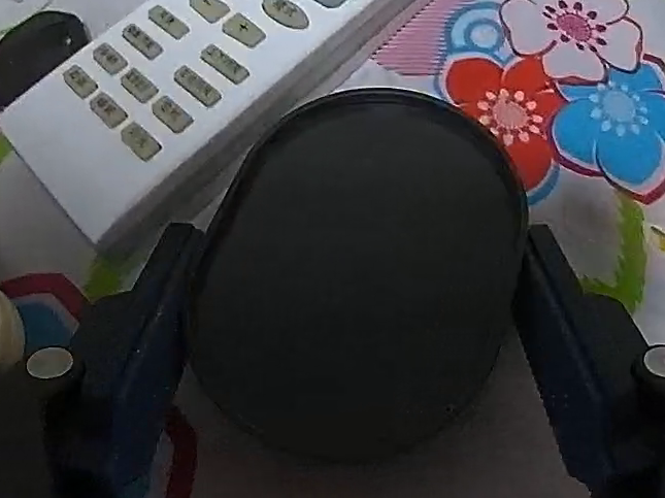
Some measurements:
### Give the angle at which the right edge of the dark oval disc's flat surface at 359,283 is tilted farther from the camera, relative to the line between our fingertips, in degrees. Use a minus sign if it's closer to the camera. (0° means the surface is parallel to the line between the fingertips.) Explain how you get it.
Normal (right, down, forward): x=-0.09, y=-0.41, z=-0.91
Line between the fingertips: x=1.00, y=0.01, z=-0.03
Result: -4

